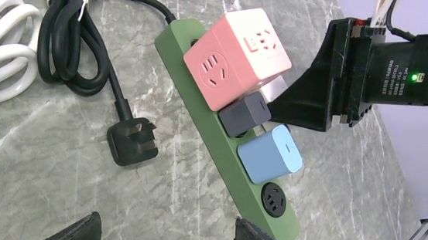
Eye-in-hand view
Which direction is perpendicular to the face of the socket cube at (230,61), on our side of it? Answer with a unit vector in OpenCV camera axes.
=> x=-0.60, y=0.27, z=-0.75
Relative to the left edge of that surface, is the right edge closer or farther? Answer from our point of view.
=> closer
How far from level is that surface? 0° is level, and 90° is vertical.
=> 90 deg
